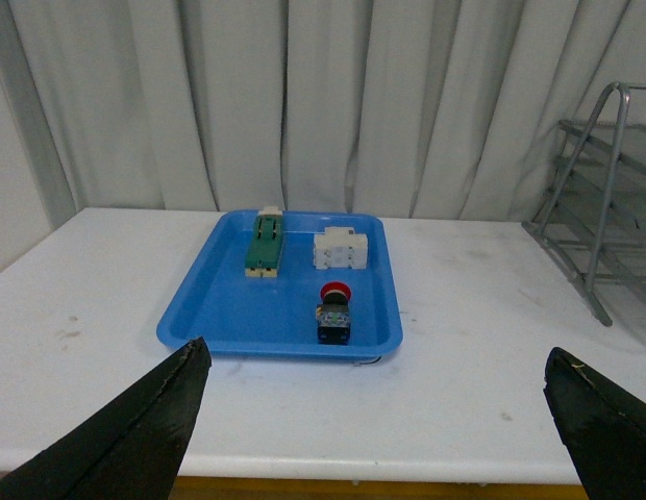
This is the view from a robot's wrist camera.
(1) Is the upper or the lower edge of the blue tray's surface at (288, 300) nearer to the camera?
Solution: the lower edge
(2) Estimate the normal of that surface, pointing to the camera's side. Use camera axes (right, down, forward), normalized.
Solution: [0.01, -0.85, -0.52]
